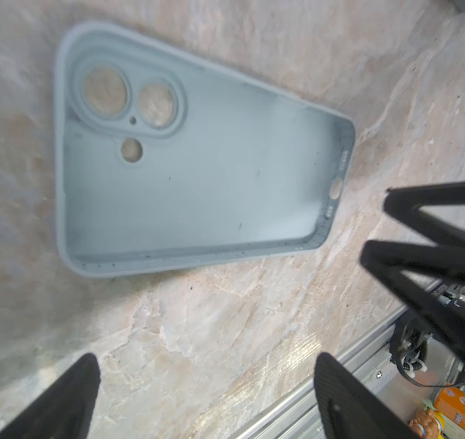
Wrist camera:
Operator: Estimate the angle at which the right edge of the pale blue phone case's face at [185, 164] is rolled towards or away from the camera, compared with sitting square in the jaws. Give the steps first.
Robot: Normal (right, down, forward): x=0.58, y=0.29, z=-0.76
Line between the fingertips: x=0.99, y=0.00, z=0.12
Result: away by 29°
